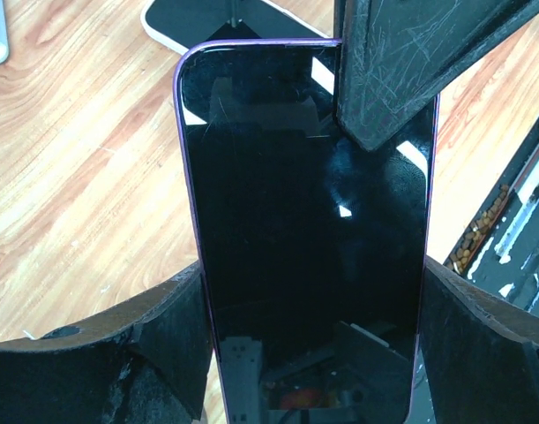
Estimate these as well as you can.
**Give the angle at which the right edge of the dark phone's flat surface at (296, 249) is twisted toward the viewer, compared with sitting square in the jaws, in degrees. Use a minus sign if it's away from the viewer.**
-4

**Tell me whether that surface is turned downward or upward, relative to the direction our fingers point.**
Up

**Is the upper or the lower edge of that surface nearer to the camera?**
Upper

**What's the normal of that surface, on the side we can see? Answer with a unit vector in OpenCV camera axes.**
[-0.06, 0.32, -0.94]

